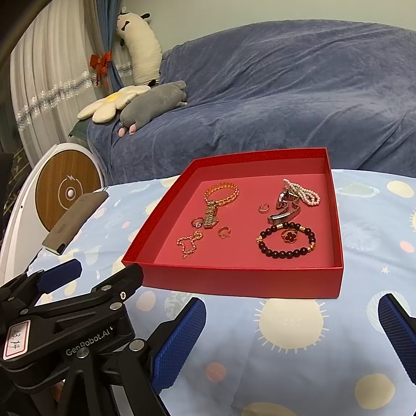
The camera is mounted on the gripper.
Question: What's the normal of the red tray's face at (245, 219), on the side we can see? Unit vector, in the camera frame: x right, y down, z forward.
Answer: x=-0.32, y=-0.77, z=-0.55

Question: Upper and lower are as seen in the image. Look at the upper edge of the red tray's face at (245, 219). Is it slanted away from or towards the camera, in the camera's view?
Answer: Away

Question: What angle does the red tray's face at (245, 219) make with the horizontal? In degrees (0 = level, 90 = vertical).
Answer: 1°

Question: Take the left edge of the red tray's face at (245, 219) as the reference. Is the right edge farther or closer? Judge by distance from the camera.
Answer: Closer

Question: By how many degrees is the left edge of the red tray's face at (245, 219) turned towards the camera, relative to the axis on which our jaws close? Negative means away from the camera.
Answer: -5

